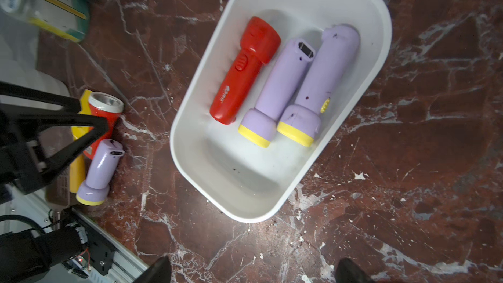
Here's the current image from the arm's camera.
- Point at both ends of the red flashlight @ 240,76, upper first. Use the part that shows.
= 268,24 and 216,120
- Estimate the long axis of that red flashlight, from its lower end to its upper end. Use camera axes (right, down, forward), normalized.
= (0.55, -0.80, -0.23)
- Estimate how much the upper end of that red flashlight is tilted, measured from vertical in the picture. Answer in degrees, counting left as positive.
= -28
